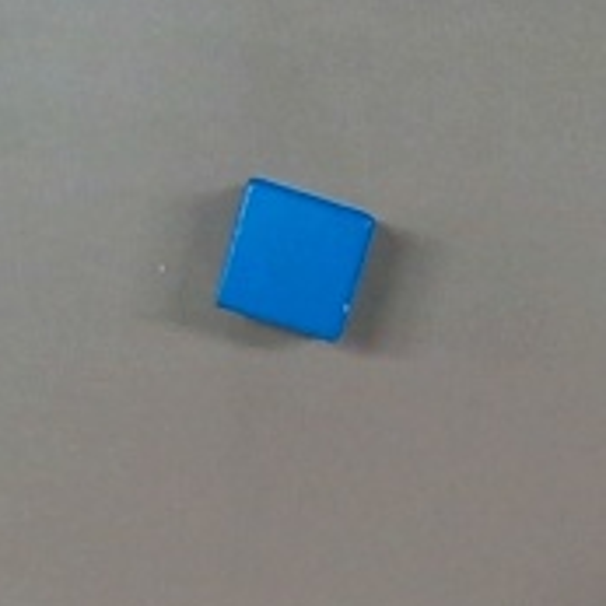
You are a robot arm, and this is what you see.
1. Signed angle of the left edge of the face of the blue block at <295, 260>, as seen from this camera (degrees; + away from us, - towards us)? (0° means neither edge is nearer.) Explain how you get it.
Normal (right, down, forward): (-0.05, 0.06, -1.00)
Result: 3
